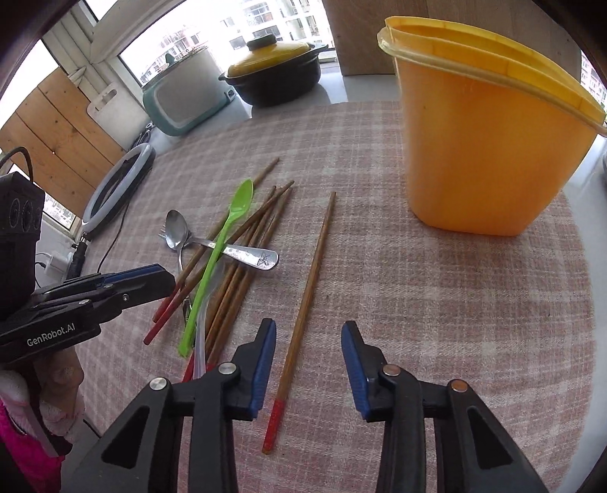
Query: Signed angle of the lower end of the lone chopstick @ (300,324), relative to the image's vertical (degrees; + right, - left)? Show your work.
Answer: Ends: lower (265,454); upper (333,191)
Result: -14
